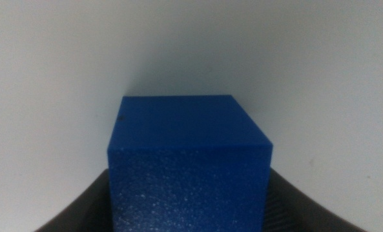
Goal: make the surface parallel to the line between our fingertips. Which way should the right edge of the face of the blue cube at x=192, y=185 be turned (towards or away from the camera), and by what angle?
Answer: turn it 6 deg towards the camera
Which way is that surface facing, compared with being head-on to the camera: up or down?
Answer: down
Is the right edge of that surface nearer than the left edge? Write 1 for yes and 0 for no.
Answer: 0
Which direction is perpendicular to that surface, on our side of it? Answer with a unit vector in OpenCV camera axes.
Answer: x=0.16, y=0.28, z=-0.95
